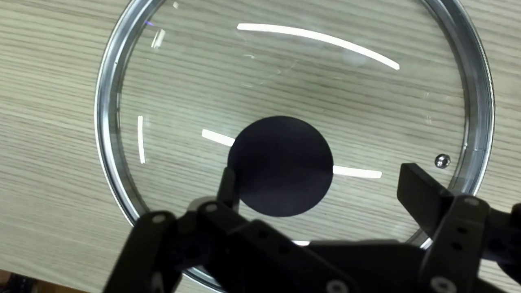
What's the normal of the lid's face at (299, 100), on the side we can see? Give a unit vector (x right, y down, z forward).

x=-0.08, y=0.27, z=-0.96

